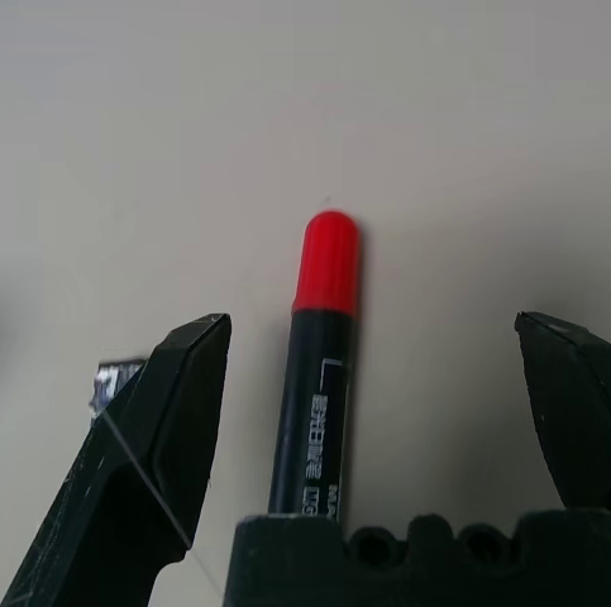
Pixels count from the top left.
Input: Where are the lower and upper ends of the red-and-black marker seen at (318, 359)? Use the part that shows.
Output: (303, 516) and (333, 211)
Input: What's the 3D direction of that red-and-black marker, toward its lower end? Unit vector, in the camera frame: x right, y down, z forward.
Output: [-0.11, 0.92, -0.37]
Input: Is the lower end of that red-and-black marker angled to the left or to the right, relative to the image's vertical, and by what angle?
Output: 6° left
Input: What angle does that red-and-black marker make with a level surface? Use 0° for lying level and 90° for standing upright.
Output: 4°
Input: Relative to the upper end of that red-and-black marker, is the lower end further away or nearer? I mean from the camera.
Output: nearer
